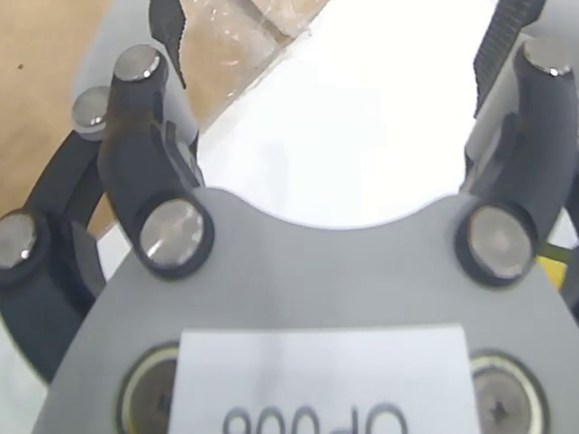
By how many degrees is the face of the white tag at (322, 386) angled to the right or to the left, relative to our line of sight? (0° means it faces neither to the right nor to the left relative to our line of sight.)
1° left
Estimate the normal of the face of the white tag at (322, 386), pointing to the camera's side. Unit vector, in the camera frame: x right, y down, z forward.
[-0.09, -0.24, -0.97]
